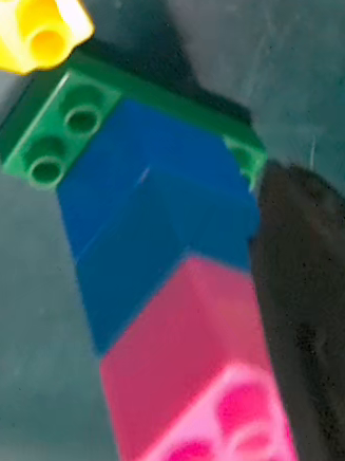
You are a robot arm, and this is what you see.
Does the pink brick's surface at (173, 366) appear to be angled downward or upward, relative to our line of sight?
up
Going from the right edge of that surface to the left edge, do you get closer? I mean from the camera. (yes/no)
no
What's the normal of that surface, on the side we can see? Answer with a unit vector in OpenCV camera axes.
[-0.68, -0.25, -0.69]
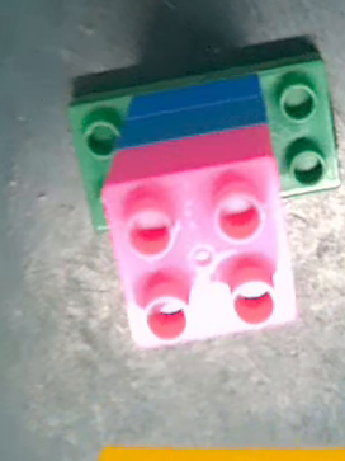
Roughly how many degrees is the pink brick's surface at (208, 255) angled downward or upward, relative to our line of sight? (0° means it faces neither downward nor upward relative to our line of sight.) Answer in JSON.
{"direction": "down", "degrees": 37}
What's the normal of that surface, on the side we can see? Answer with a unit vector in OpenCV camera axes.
[0.02, 0.58, -0.81]
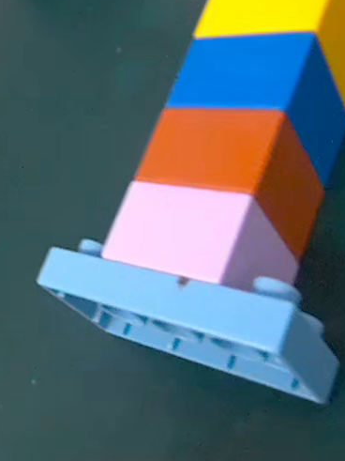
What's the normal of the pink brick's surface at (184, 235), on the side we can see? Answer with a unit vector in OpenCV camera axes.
[-0.44, -0.48, -0.76]
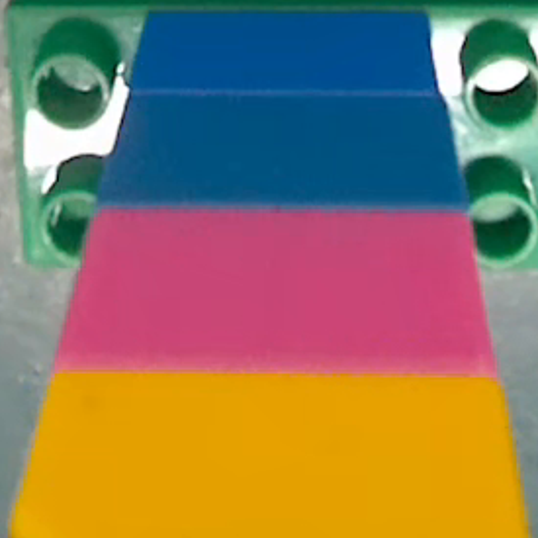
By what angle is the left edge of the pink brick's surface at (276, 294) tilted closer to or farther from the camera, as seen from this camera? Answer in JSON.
{"direction": "farther", "degrees": 3}
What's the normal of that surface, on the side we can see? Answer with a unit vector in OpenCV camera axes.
[-0.03, -0.78, -0.62]
